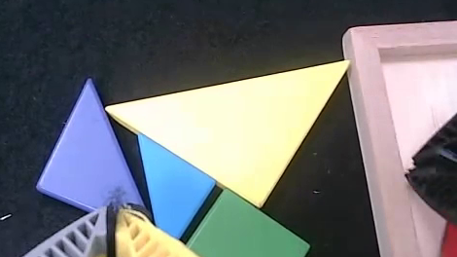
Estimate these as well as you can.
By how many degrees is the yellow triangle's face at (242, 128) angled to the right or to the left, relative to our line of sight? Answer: 11° right
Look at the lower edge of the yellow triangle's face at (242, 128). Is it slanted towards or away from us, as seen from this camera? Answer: towards
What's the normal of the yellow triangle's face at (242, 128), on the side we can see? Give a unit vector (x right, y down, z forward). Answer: x=0.16, y=-0.30, z=-0.94
